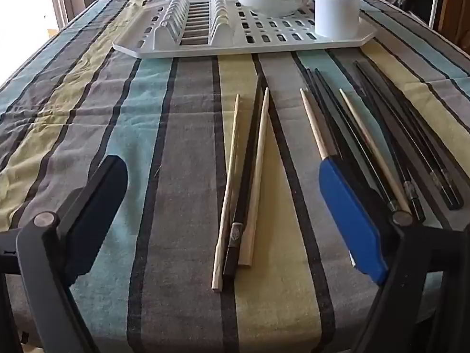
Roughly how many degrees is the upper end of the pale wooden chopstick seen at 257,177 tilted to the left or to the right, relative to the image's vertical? 7° to the right
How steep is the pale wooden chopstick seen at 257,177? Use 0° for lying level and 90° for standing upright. 0°
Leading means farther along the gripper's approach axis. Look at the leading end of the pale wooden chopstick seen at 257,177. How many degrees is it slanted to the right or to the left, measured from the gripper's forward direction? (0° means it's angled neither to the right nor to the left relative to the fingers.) 11° to the right
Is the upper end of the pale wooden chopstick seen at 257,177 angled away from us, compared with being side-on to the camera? yes
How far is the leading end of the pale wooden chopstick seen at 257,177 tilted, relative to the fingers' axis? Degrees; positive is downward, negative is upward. -15
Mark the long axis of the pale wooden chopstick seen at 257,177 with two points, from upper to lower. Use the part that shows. 266,87 and 244,265
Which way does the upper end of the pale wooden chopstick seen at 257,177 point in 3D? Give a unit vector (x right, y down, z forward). [0.14, -0.75, 0.65]
